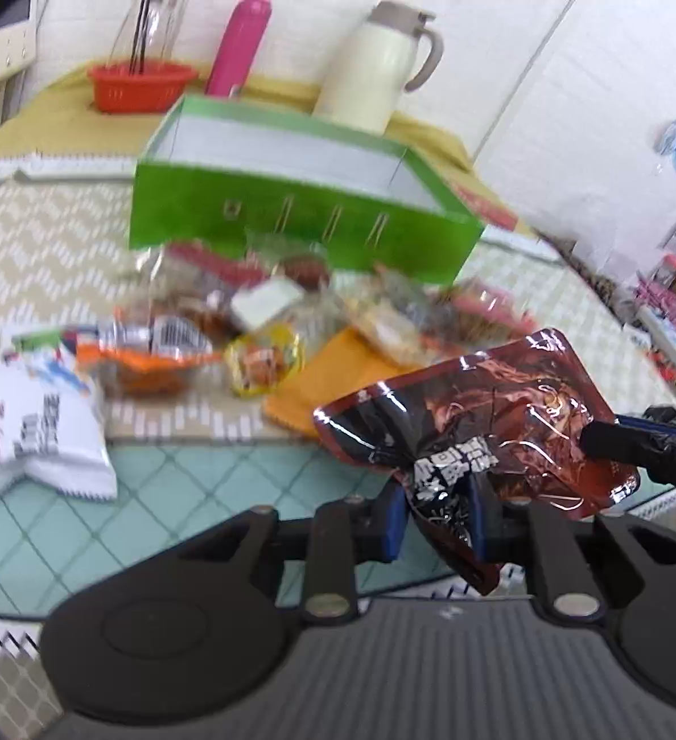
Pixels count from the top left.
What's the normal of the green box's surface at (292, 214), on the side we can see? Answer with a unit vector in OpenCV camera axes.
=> x=0.22, y=0.74, z=-0.63
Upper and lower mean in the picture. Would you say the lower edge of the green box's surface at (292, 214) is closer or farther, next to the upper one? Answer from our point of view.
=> farther
